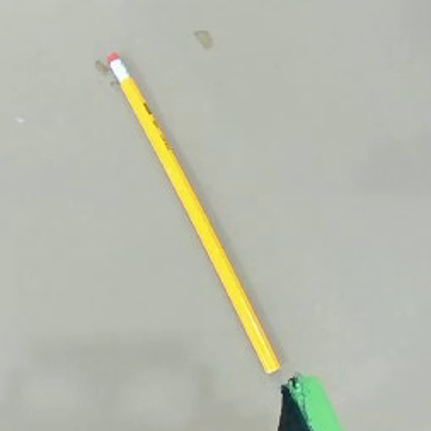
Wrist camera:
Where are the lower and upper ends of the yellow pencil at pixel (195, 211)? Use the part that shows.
(274, 370) and (111, 55)
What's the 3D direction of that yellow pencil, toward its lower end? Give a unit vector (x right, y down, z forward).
x=0.46, y=0.88, z=-0.14
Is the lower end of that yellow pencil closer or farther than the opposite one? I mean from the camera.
Closer.
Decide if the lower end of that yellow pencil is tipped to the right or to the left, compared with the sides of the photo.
Right.
